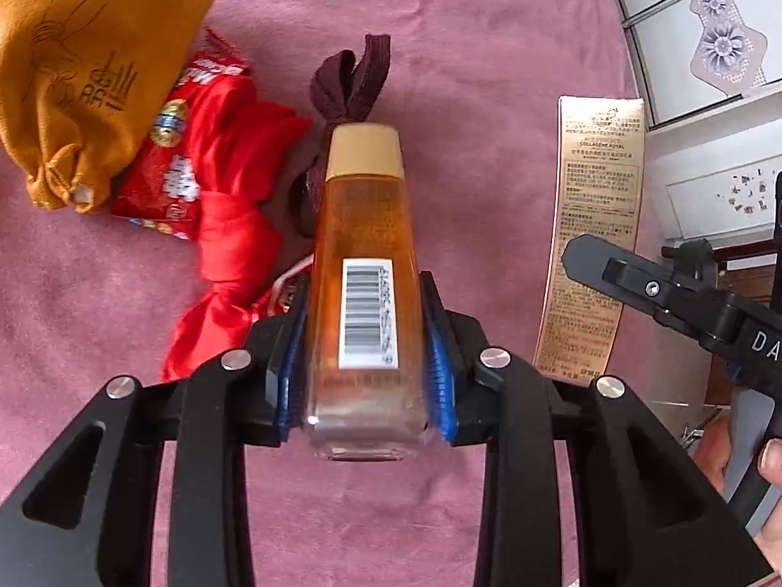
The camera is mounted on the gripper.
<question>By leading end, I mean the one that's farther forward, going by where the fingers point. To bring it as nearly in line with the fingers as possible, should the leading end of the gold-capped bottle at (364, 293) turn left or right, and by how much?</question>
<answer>0 deg</answer>
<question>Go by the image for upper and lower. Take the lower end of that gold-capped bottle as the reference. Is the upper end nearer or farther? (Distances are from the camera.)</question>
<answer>farther</answer>
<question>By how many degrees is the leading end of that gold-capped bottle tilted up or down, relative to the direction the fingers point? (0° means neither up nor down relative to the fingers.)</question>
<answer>28 deg up</answer>
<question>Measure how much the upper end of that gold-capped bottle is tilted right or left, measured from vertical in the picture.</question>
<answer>0 deg</answer>
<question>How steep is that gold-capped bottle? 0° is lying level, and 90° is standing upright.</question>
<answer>31 deg</answer>
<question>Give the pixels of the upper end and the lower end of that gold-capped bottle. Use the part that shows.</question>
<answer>(364, 124) and (364, 459)</answer>
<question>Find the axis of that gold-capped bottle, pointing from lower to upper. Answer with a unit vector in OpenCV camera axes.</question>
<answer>x=-0.04, y=-0.85, z=0.52</answer>
